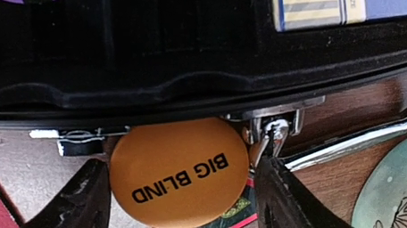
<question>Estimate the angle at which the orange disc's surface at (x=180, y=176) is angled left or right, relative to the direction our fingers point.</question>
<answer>right by 8°</answer>
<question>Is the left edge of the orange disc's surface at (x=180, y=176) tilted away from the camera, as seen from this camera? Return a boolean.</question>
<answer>false</answer>
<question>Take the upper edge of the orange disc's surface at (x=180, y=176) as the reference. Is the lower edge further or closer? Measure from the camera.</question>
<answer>further</answer>
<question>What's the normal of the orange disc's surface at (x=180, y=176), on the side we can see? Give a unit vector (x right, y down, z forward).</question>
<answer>[0.20, 0.24, -0.95]</answer>
